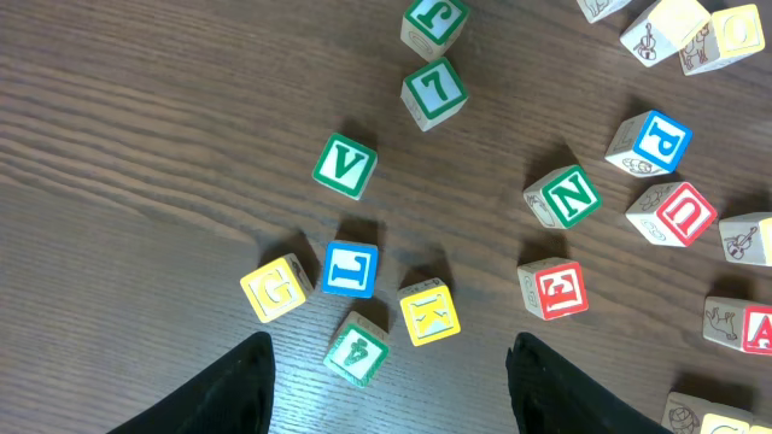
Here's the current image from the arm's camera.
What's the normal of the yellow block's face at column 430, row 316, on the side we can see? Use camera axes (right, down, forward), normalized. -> x=0.02, y=0.01, z=-1.00
